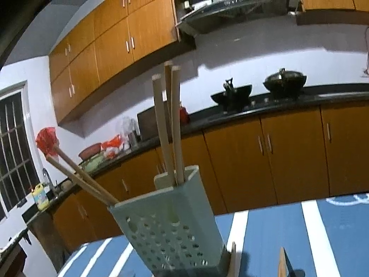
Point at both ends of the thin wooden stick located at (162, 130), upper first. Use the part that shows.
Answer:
(156, 74) and (173, 186)
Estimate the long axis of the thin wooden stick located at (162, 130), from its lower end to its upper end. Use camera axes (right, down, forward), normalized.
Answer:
x=-0.13, y=-0.86, z=-0.49
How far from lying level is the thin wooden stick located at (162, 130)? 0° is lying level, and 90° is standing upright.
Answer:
63°.
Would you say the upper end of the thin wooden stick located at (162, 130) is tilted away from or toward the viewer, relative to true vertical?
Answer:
Toward the viewer.
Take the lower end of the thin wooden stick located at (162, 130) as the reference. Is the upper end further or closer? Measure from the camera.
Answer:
Closer.
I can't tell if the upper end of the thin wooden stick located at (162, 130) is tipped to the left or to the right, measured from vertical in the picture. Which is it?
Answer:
To the left.
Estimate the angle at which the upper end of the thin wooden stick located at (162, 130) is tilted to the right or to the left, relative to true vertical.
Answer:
7° to the right.
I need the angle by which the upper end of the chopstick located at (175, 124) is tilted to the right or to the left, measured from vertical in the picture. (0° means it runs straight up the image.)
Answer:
3° to the left.
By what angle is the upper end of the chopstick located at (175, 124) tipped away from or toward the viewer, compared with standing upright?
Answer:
29° toward the viewer.
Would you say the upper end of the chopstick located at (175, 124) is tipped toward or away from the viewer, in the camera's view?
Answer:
Toward the viewer.
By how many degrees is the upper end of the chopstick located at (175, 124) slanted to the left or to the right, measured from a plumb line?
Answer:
12° to the right.
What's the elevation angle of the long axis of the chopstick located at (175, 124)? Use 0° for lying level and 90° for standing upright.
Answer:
59°.
